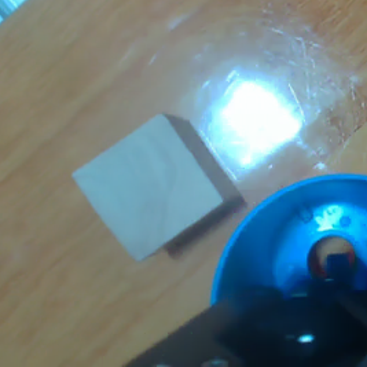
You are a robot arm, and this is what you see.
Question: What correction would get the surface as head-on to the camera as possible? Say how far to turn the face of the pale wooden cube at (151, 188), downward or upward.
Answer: Turn it 2° up.

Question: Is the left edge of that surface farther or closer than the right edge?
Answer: Farther.

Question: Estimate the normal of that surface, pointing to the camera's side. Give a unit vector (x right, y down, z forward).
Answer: [-0.20, 0.03, -0.98]

